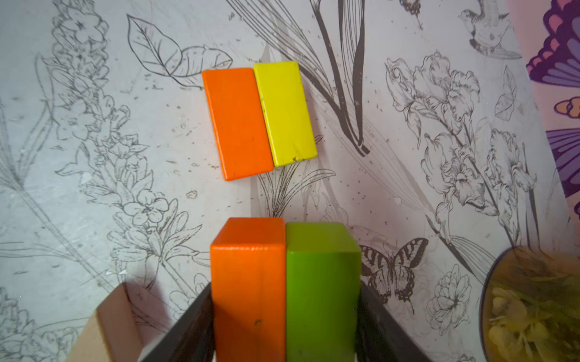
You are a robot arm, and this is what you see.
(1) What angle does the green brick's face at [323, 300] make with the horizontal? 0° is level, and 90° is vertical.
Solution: 21 deg
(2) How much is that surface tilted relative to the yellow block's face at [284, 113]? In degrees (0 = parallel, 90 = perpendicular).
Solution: 20 deg
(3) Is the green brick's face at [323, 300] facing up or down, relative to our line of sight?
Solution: Down
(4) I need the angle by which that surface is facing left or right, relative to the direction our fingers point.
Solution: 0 deg
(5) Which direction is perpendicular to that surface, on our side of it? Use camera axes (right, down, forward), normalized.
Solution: [0.01, 0.16, -0.99]
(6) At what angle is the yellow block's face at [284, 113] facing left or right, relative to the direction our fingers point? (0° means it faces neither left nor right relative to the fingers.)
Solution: Right by 19 deg
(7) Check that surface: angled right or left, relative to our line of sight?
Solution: Right
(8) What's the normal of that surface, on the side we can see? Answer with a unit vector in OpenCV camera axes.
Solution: [0.30, -0.03, -0.95]
